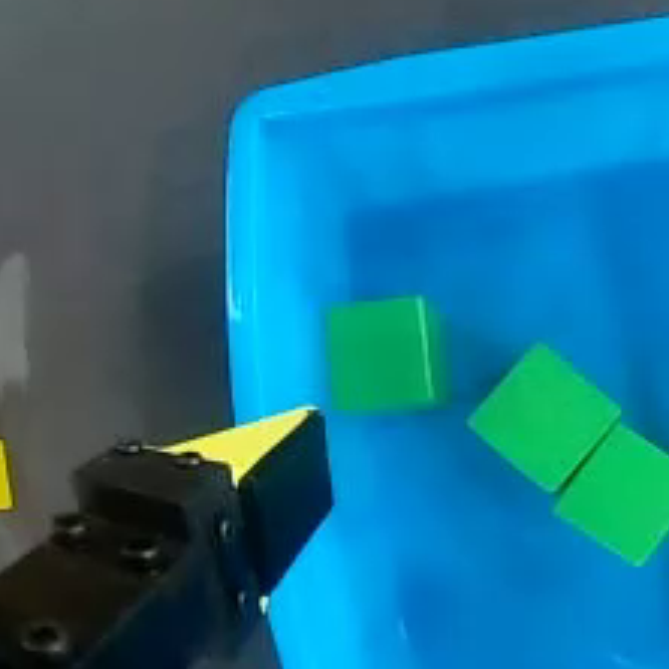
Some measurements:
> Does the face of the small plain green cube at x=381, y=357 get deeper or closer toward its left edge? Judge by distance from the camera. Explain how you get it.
Normal (right, down, forward): x=-0.37, y=-0.02, z=-0.93
Result: Deeper.
